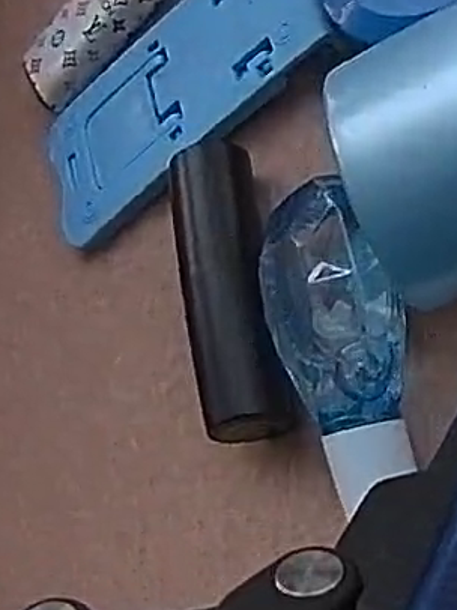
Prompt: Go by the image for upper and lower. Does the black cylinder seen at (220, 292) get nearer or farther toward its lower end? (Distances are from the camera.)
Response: Nearer.

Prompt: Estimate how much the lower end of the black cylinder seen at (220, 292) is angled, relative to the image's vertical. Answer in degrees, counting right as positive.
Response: 8

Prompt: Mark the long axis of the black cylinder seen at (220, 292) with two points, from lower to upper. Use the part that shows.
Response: (247, 442) and (203, 140)

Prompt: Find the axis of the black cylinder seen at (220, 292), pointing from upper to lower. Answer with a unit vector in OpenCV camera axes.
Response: (0.13, 0.90, -0.41)

